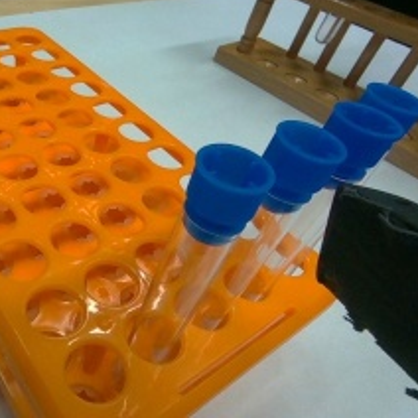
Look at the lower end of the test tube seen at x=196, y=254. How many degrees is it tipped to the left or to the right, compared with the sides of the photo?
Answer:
to the left by 26 deg
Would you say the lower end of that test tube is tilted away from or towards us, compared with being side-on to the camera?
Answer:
away from us
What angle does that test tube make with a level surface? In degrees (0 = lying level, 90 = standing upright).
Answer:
88 deg
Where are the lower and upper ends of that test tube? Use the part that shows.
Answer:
x=144, y=359 and x=247, y=149
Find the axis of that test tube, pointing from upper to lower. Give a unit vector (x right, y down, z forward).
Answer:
[-0.31, 0.69, 0.66]
